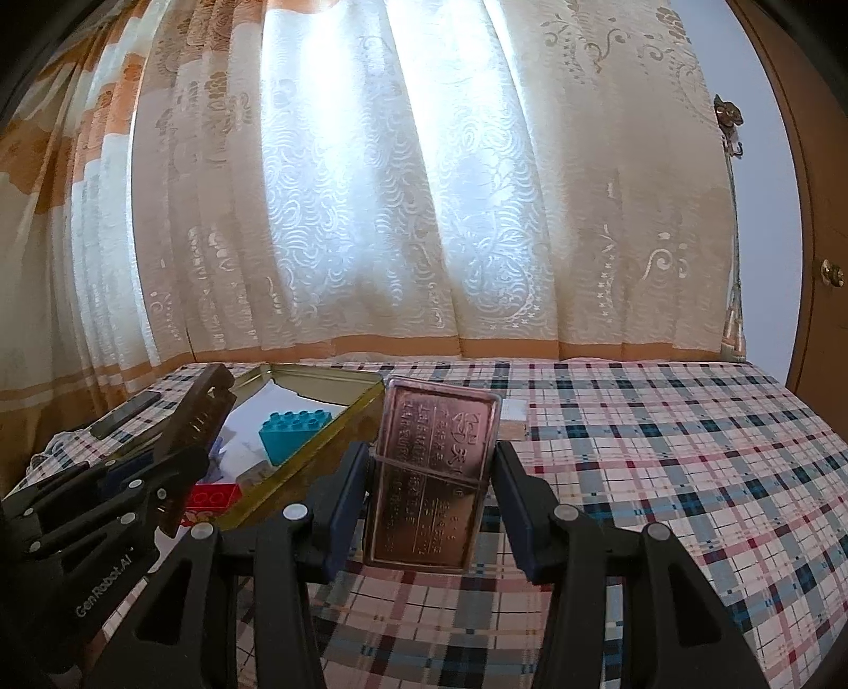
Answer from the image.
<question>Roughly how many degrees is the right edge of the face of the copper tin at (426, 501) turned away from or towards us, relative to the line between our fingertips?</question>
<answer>Away from us by 3 degrees</answer>
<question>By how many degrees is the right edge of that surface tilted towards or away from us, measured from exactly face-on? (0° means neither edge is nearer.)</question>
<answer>Away from us by 3 degrees</answer>
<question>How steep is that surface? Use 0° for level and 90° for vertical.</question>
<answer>61 degrees</answer>
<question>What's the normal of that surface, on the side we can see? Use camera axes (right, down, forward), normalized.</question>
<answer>[0.04, -0.20, -0.98]</answer>
